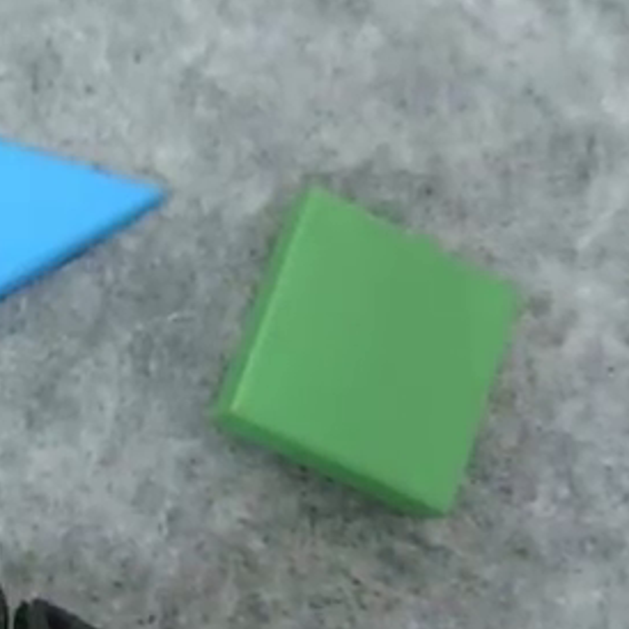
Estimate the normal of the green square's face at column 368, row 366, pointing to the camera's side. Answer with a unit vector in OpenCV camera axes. x=0.40, y=-0.24, z=-0.88
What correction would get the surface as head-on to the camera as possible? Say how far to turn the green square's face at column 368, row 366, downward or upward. Turn it downward by 13°
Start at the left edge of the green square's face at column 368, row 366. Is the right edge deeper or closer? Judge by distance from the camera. Deeper
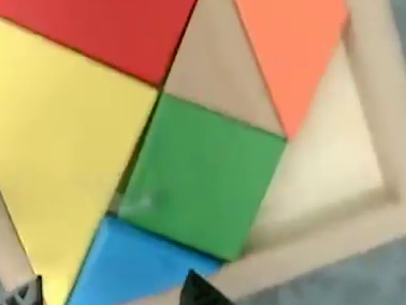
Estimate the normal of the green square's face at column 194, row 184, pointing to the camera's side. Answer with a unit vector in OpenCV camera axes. x=0.19, y=0.05, z=-0.98
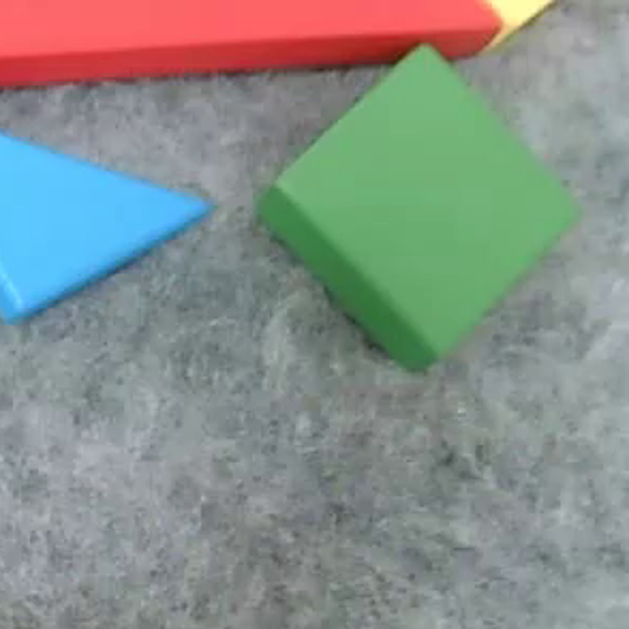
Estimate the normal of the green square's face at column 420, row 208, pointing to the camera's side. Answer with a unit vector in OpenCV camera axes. x=0.40, y=-0.17, z=-0.90
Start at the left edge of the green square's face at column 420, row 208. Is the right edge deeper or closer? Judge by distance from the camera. Deeper
